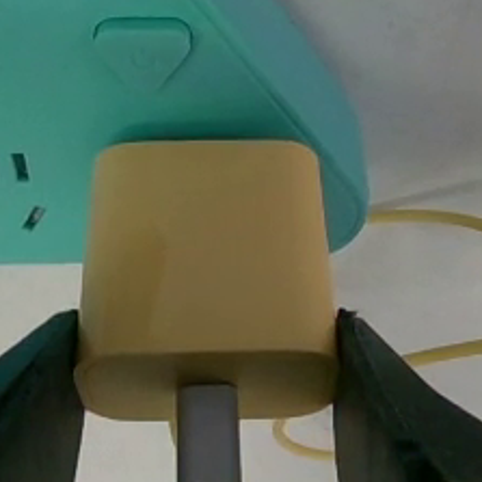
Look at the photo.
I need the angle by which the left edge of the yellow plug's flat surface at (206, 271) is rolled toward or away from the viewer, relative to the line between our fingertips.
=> 1 degree toward
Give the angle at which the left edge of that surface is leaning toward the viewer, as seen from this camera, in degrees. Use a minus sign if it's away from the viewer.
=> -2
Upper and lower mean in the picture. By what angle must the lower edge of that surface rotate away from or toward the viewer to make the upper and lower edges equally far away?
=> turn it 29 degrees away from the viewer
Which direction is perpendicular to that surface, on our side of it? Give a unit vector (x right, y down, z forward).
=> x=0.00, y=-0.51, z=-0.86
